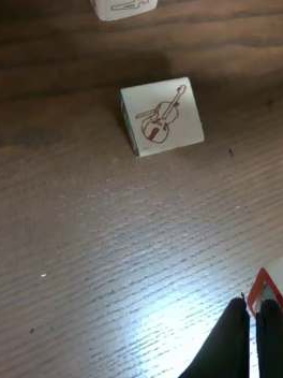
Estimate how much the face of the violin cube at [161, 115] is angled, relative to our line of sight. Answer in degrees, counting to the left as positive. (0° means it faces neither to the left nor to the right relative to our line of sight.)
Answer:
-8
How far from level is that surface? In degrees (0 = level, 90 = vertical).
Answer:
0 deg.
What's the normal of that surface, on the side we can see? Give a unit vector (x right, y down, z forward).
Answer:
(0.07, 0.06, -1.00)
